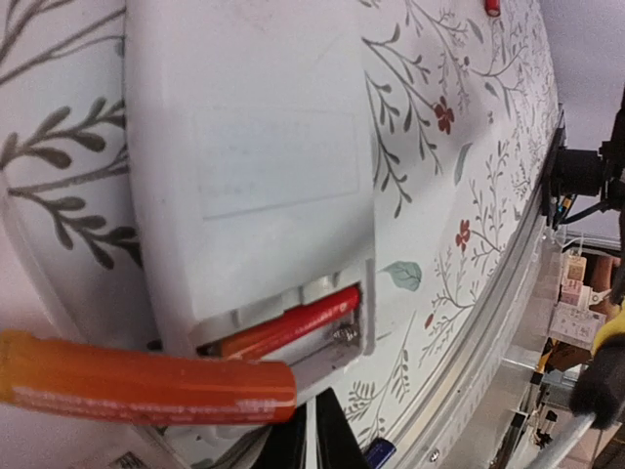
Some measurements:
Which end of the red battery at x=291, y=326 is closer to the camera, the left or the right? Left.
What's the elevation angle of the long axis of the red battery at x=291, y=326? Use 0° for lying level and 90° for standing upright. 1 degree.
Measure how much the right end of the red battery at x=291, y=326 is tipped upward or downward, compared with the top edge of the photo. Up by 24 degrees.
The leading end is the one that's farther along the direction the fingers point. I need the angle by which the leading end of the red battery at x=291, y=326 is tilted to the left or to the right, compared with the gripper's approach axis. Right by 50 degrees.
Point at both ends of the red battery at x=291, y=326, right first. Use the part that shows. x=363, y=293 and x=218, y=358
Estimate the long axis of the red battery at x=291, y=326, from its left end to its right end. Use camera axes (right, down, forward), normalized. (0.76, -0.21, 0.61)
